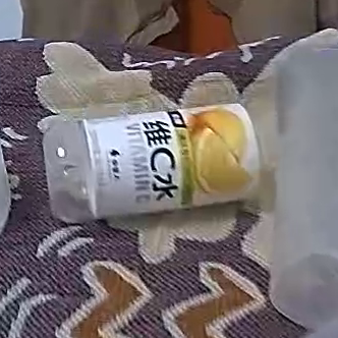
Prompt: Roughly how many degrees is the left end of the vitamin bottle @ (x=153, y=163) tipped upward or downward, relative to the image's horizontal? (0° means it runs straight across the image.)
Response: Downward by 8°

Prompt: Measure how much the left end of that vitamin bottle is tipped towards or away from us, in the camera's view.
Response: Towards us by 7°

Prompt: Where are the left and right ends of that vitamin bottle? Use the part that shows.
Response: (x=46, y=177) and (x=260, y=149)

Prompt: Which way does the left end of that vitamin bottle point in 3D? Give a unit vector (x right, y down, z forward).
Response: [-0.98, 0.13, -0.14]

